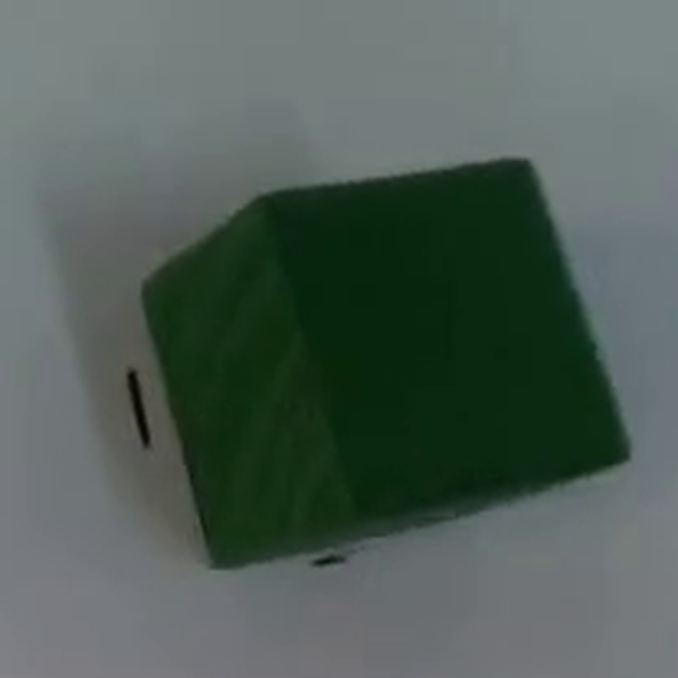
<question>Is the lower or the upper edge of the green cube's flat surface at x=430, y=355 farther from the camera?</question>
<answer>Upper</answer>
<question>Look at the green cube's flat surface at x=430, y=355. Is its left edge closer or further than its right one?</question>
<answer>Closer</answer>
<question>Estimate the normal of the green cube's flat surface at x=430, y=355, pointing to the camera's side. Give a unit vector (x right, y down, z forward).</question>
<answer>[0.38, -0.30, -0.87]</answer>
